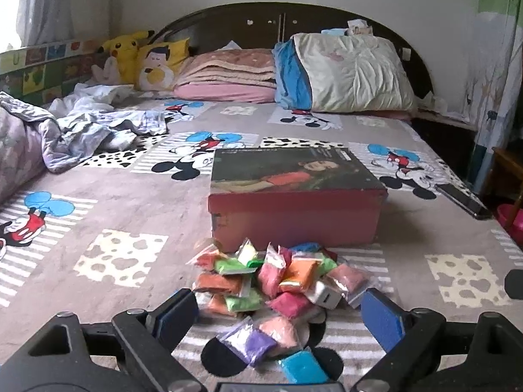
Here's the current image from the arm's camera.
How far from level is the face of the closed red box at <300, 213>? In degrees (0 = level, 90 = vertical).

87°.

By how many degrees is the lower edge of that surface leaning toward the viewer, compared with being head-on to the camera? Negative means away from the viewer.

-29

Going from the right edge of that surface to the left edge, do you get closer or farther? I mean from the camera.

Closer.

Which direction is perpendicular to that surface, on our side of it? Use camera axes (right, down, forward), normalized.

[0.09, 0.43, -0.90]

